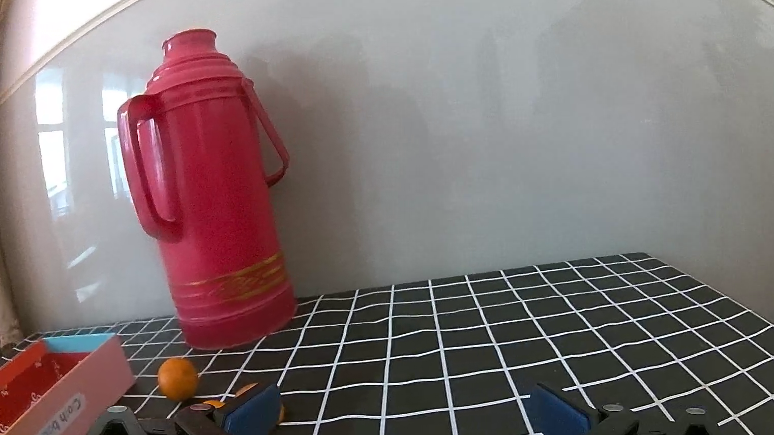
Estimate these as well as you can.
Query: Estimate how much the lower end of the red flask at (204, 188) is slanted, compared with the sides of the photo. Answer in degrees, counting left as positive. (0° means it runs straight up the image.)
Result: -13
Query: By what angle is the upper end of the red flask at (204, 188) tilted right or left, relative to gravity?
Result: 2 degrees left
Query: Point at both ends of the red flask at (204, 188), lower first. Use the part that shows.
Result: (250, 341) and (179, 32)
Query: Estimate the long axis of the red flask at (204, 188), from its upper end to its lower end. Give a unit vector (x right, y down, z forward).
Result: [0.18, 0.97, 0.18]
